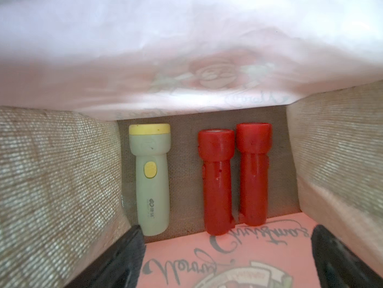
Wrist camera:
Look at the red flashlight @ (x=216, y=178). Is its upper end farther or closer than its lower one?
Closer
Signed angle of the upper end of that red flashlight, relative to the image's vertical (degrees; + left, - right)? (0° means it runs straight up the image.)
2
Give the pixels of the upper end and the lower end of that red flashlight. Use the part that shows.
(x=214, y=129) and (x=218, y=235)
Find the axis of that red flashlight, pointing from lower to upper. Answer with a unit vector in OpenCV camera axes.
[-0.06, -0.97, -0.24]
